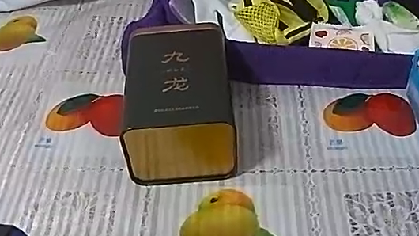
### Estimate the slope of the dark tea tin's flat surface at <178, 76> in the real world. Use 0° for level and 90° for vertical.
1°.

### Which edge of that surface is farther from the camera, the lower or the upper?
The upper edge.

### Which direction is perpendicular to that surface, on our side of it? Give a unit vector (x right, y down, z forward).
(-0.05, -0.70, -0.71)

